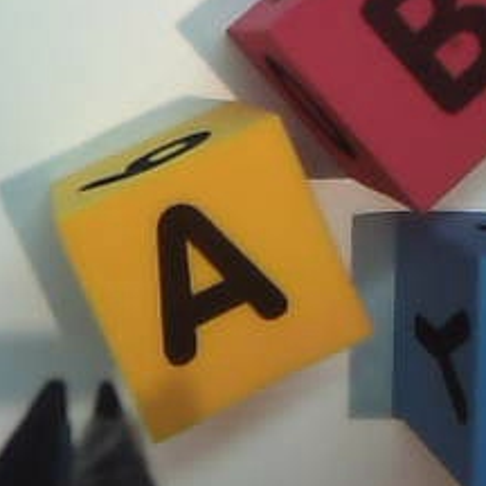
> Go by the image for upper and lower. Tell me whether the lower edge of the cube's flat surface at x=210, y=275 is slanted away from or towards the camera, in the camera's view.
away
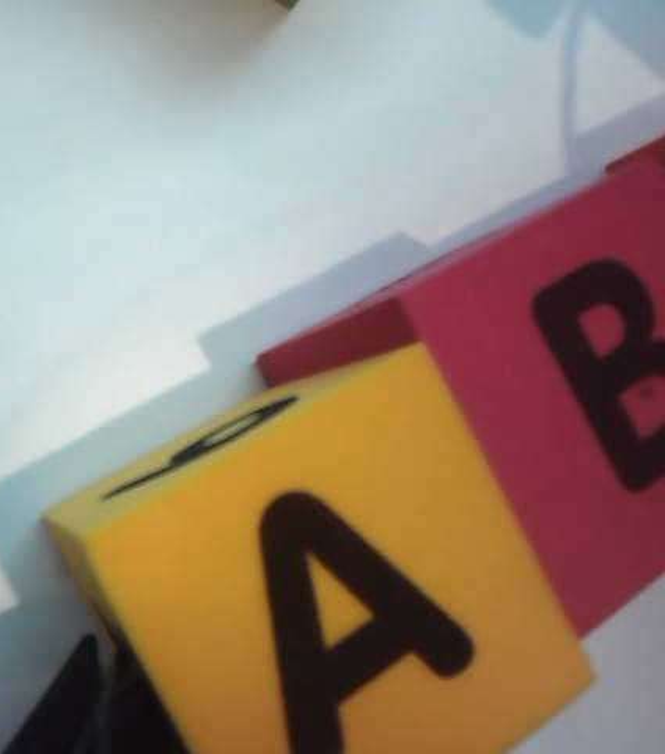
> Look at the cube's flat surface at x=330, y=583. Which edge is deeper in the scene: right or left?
right
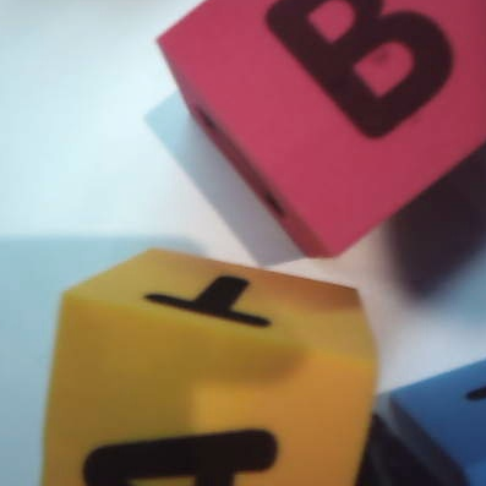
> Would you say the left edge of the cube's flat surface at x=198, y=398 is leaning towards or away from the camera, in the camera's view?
away
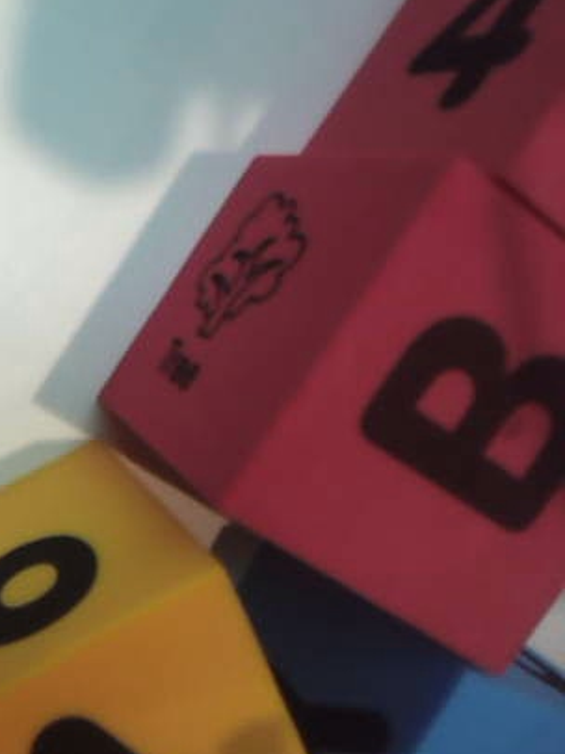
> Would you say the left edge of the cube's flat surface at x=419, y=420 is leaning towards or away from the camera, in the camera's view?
towards
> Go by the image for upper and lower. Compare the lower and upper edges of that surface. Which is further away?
lower
